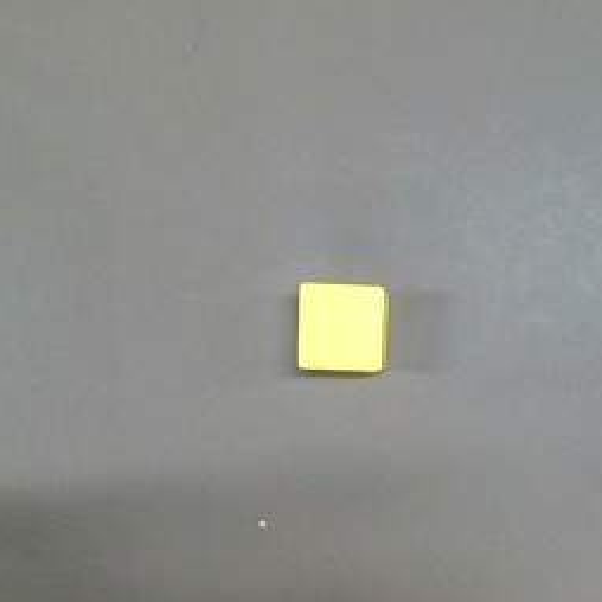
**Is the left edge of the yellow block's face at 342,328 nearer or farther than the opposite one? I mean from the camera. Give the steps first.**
Normal (right, down, forward): (-0.27, 0.08, -0.96)
Result: Farther.

